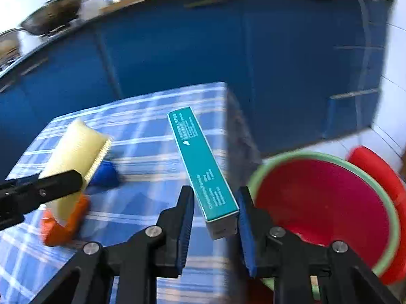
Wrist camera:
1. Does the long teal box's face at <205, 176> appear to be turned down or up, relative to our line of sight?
up
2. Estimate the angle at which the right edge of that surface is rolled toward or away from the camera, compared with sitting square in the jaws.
toward the camera by 4°
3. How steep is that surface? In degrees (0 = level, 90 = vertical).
8°
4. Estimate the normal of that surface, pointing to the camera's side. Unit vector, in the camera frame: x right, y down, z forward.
x=-0.10, y=-0.66, z=-0.74
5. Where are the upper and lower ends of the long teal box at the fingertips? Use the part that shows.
<179, 108> and <230, 235>
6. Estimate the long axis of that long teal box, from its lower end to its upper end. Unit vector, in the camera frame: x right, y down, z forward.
x=-0.30, y=-0.71, z=0.64
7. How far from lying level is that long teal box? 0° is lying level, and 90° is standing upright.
8°
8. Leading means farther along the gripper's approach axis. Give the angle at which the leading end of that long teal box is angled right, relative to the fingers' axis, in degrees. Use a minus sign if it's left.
-22
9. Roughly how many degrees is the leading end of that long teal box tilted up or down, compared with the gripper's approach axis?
up by 30°
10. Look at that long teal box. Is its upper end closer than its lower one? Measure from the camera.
no
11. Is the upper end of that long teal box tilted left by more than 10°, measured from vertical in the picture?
yes
